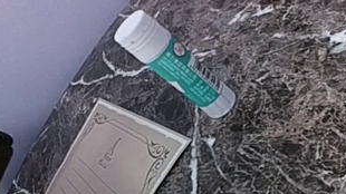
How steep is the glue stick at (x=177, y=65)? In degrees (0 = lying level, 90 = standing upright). 89 degrees.
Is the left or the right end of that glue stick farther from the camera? The right end.
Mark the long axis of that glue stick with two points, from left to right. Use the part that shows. (x=124, y=21) and (x=228, y=112)
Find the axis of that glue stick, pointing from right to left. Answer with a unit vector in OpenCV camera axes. [-0.67, -0.56, -0.49]
